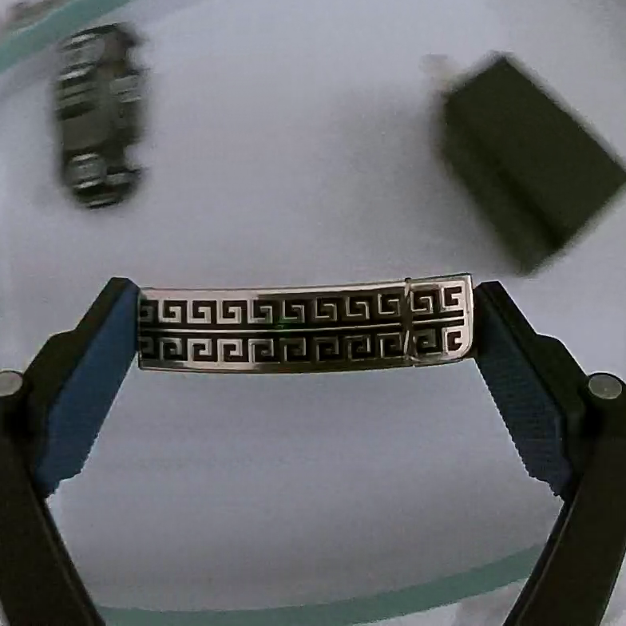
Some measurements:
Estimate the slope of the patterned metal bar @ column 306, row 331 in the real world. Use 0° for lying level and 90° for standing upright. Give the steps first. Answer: Ends: left column 138, row 334; right column 474, row 314
Axis, right to left (right, down, forward): x=-1.00, y=0.06, z=0.01
Up: x=-0.19, y=-0.03, z=-0.98
Result: 10 degrees
